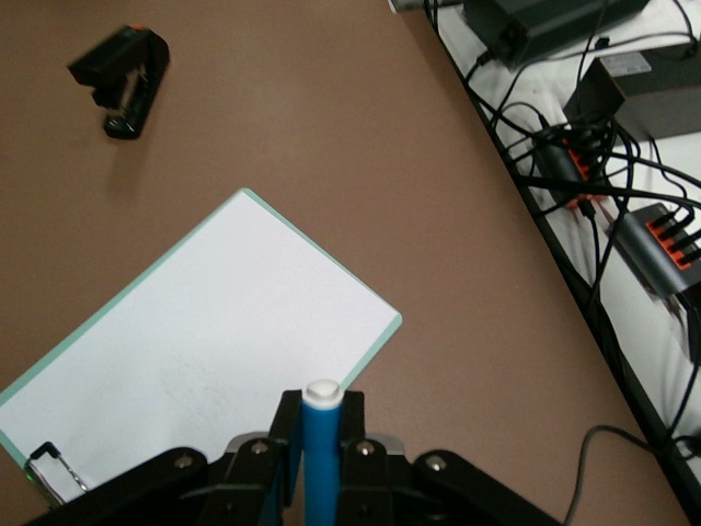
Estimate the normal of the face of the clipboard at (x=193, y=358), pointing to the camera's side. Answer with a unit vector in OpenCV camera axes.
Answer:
[0.05, -0.41, -0.91]
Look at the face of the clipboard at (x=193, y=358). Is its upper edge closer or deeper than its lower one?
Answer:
Deeper
